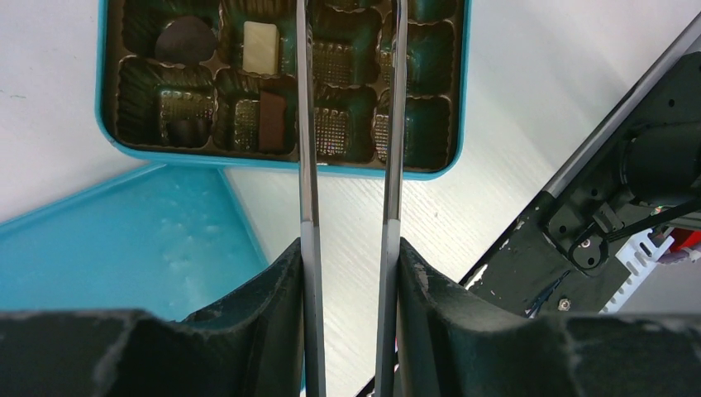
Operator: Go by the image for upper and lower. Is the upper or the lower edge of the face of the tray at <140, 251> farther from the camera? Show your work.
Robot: Normal (right, down, forward): (0.18, 0.08, -0.98)
Result: The lower edge.
